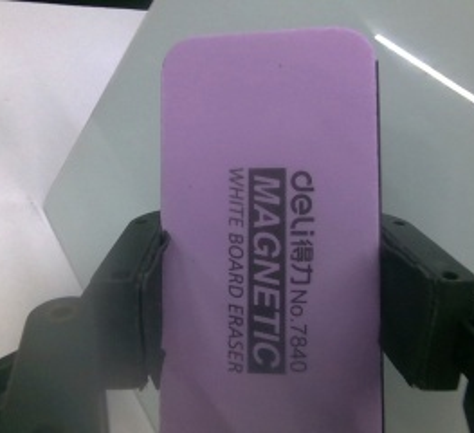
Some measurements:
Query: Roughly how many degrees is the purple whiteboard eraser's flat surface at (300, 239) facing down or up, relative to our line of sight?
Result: 0°.
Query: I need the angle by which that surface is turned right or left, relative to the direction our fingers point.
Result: Left by 10°.
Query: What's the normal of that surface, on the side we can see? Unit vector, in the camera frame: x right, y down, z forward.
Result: x=-0.14, y=-0.06, z=-0.99
